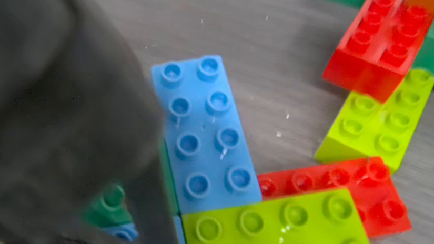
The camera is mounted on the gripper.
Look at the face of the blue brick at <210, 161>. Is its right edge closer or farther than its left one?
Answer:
farther
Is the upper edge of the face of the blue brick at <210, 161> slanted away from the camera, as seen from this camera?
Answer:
yes
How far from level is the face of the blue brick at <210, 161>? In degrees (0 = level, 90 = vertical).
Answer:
7°
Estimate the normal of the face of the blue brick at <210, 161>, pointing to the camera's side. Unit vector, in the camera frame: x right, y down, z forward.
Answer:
(0.19, -0.54, -0.82)
